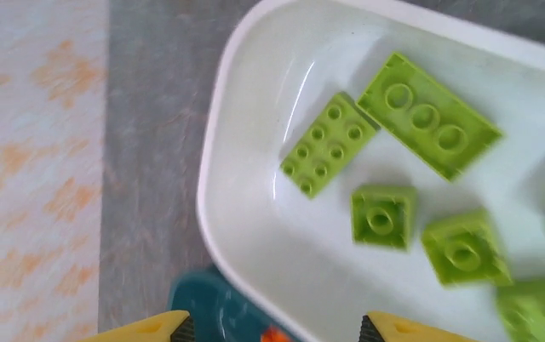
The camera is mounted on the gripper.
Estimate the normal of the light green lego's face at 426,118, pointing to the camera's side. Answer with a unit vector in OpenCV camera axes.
[-0.57, 0.27, -0.78]
